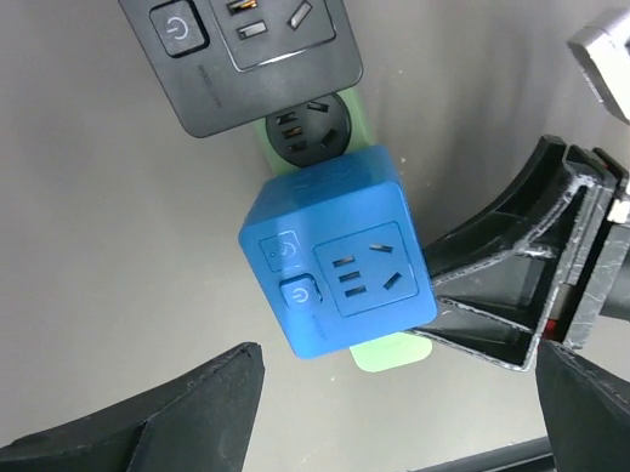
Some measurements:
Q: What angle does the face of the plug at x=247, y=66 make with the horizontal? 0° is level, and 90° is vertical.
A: 14°.
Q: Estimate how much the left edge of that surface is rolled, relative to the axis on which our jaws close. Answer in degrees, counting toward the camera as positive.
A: 12
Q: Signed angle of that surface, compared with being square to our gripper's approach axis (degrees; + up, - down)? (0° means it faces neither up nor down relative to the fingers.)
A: 20
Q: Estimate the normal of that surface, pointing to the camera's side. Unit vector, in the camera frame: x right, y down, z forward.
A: (0.05, 0.39, -0.92)
